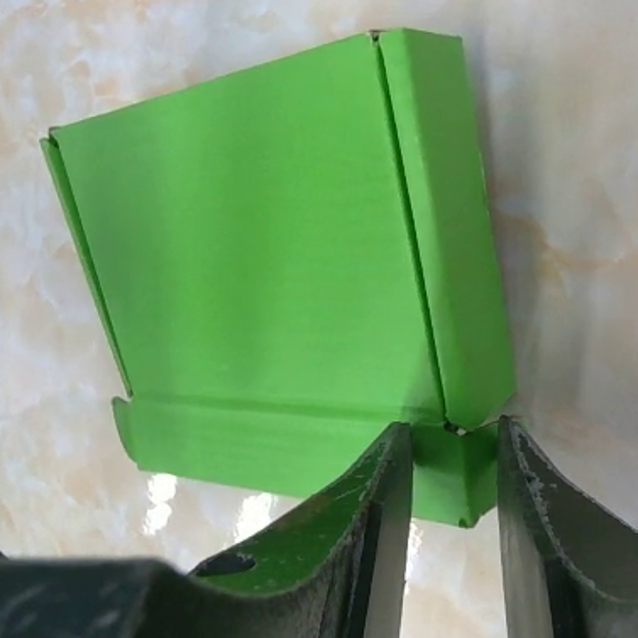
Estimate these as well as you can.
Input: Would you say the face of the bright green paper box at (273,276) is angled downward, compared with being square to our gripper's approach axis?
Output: no
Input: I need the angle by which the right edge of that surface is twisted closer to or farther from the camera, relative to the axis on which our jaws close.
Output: 30° closer to the camera
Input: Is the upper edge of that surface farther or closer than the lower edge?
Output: closer
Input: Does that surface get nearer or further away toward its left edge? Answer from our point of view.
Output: further away
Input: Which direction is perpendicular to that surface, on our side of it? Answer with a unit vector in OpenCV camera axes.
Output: [-0.66, 0.29, -0.69]
